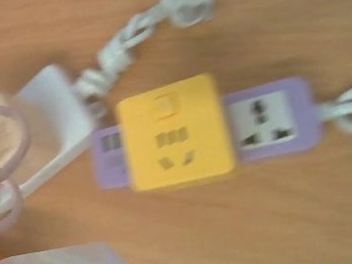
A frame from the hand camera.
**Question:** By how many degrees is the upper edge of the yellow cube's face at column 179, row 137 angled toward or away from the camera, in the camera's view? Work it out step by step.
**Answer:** Normal (right, down, forward): (-0.19, -0.14, -0.97)
Result: 8° away.

